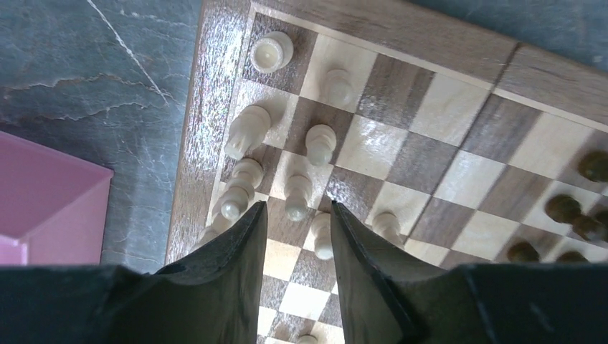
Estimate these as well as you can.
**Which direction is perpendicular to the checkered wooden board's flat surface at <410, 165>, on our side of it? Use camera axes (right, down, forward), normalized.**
[-0.05, 0.44, -0.90]

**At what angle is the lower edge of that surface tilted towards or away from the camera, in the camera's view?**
26° away

